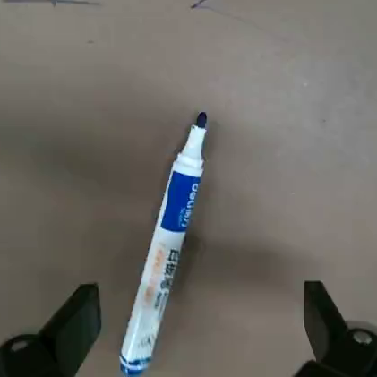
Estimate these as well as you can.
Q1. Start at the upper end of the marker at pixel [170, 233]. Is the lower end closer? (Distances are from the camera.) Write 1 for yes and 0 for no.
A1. 0

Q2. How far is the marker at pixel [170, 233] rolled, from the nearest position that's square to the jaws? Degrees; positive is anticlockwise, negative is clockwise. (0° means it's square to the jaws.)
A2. -16

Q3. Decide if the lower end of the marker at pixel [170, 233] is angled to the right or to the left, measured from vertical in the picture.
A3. Left

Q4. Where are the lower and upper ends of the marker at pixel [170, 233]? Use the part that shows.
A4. [131, 376] and [203, 112]

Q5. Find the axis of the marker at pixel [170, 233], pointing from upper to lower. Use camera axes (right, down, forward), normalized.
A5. (-0.26, 0.95, 0.19)

